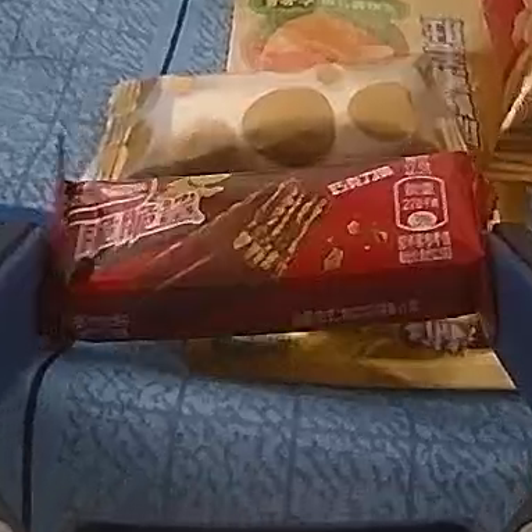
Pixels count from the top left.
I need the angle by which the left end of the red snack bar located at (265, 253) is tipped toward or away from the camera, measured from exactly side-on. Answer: Away by 1°.
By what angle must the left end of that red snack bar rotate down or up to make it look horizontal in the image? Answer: Turn it up by 4°.
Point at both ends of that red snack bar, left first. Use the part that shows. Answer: (43, 263) and (486, 234)
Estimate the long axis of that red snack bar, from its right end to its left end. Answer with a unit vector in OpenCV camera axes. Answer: x=-1.00, y=0.07, z=0.02
